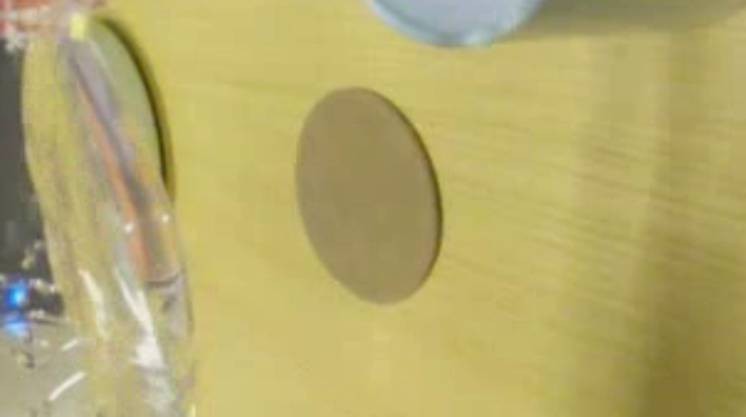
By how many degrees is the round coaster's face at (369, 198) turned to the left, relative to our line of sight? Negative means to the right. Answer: 58
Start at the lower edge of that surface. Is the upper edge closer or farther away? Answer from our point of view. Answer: closer
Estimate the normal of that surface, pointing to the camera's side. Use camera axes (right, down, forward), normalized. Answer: x=-0.84, y=0.17, z=-0.52
